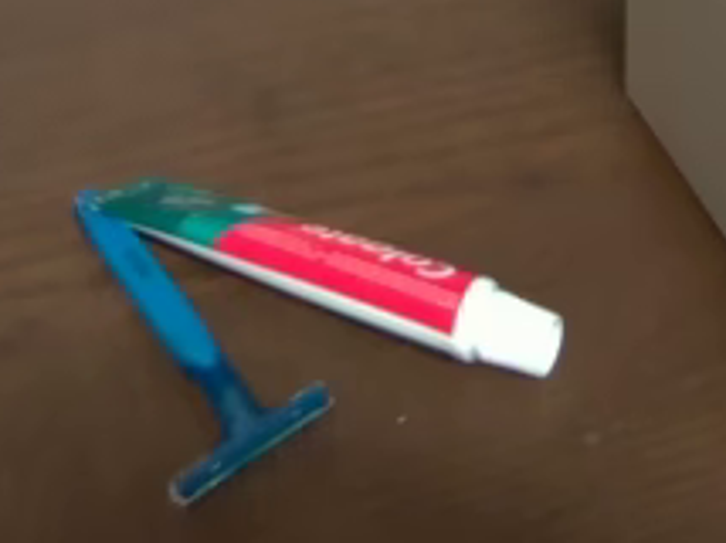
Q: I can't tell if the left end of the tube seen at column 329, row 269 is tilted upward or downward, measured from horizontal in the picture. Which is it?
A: upward
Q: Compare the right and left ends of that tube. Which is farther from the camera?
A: the left end
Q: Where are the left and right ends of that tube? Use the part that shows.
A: column 103, row 187 and column 559, row 350
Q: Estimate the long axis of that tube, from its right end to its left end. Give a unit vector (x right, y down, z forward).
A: x=-0.86, y=-0.30, z=0.42
